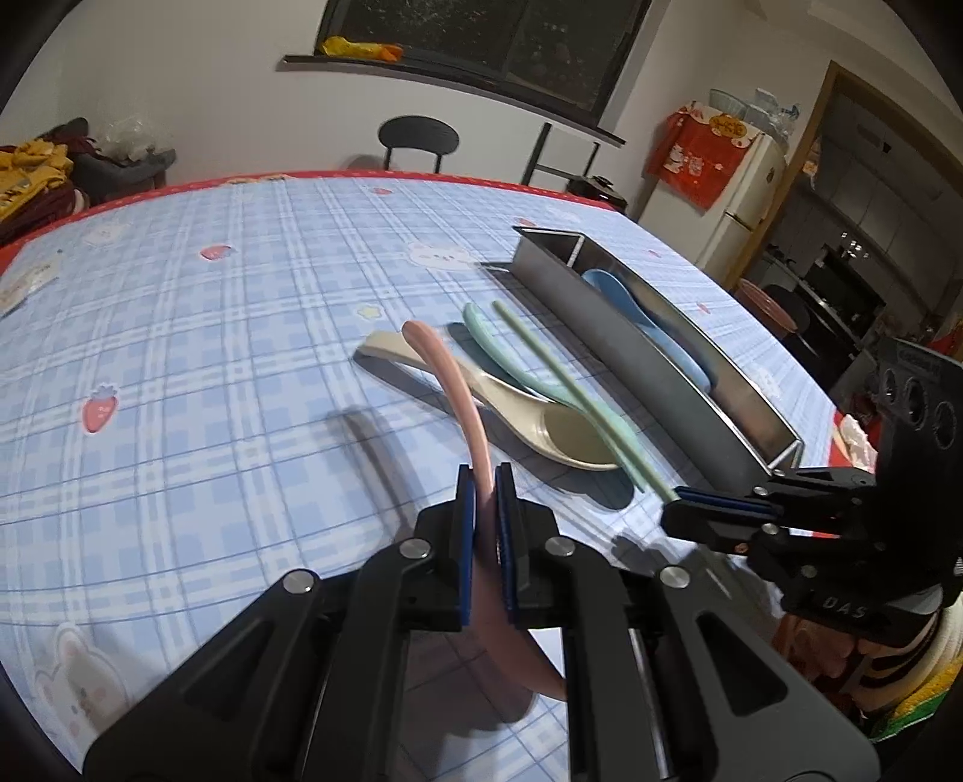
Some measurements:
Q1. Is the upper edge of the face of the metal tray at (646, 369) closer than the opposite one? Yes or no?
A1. Yes

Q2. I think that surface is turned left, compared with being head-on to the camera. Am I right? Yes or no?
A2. Yes

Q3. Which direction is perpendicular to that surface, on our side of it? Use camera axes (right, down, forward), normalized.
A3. x=-0.83, y=0.32, z=-0.45

